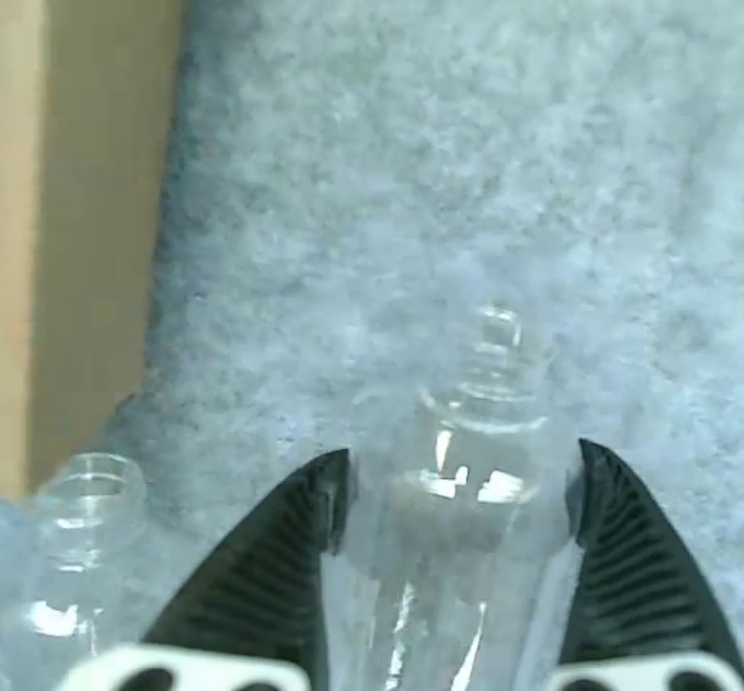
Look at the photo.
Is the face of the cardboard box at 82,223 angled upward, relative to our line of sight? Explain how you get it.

Normal (right, down, forward): x=0.97, y=0.25, z=-0.03
Result: No

